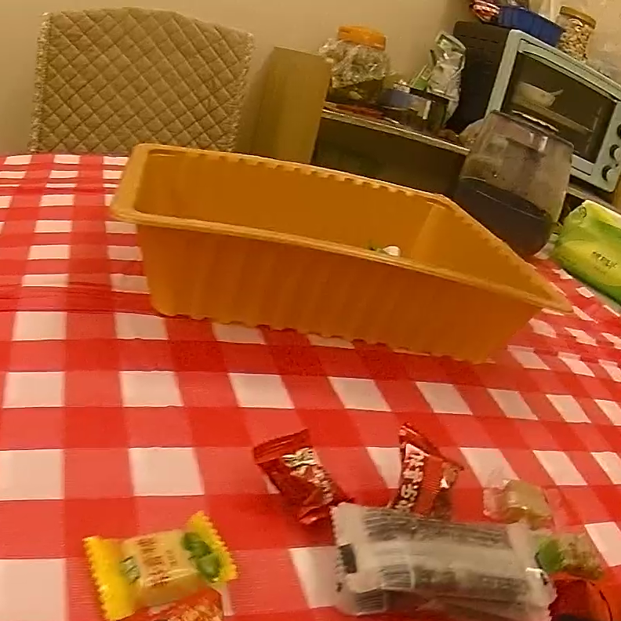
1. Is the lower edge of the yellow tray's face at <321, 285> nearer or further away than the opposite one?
further away
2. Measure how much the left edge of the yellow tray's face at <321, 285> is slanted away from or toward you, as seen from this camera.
toward me by 8°
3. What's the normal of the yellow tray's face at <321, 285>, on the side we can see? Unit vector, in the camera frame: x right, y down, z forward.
[0.08, 0.71, -0.70]
